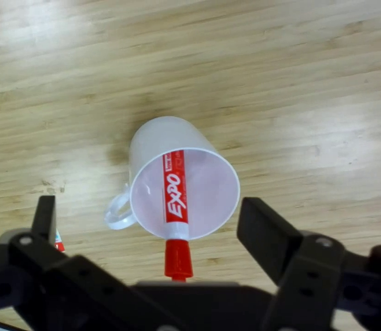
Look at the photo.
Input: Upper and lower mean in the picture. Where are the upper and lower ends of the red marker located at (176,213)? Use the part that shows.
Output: (173,150) and (179,280)
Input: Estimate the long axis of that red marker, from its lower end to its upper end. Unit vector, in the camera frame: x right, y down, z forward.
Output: x=-0.06, y=-0.95, z=0.31
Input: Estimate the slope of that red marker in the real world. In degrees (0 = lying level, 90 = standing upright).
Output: 44°
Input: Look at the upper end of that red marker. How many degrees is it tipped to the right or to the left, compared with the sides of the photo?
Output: left by 3°
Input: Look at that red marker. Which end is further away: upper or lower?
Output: upper
